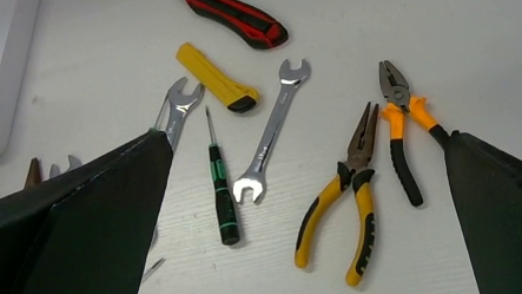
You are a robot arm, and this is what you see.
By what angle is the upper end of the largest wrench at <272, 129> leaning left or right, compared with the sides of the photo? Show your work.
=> Ends: upper <300, 57>; lower <243, 204>
Result: 21° right
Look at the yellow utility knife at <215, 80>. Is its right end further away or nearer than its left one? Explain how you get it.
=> Ends: right <250, 110>; left <179, 48>
Axis, left to right (right, down, forward): (0.63, 0.58, -0.52)
Result: nearer
